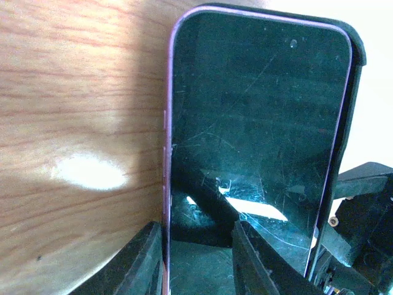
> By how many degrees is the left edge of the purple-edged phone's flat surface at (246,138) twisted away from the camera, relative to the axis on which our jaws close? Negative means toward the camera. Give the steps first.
Normal (right, down, forward): (0.13, 0.26, -0.96)
Line between the fingertips: (1.00, -0.01, -0.01)
Result: -8
